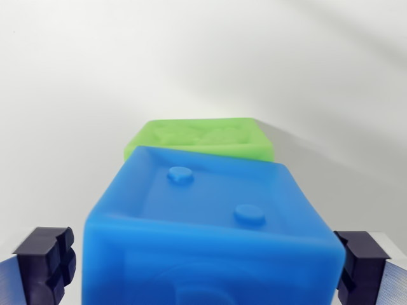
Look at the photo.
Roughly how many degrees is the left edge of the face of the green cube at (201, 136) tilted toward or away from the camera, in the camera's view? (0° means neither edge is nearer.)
2 degrees away
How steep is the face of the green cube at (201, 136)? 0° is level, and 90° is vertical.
87 degrees
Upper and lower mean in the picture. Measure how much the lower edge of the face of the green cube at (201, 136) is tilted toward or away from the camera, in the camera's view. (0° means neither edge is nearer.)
74 degrees toward
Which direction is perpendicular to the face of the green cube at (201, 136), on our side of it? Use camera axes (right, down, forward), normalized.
x=-0.01, y=-0.95, z=-0.32
